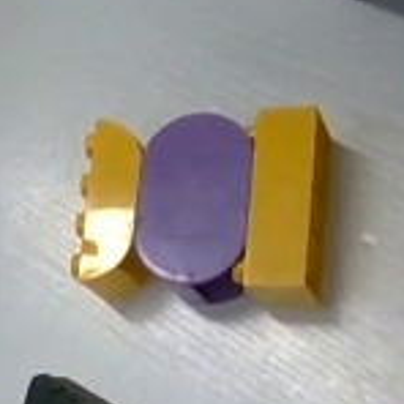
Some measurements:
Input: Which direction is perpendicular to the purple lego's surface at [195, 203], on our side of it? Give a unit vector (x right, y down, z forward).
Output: [-0.24, -0.32, -0.92]
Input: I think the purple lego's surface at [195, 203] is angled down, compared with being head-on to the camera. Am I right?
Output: nope
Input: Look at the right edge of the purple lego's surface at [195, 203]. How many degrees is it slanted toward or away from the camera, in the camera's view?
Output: toward by 15°
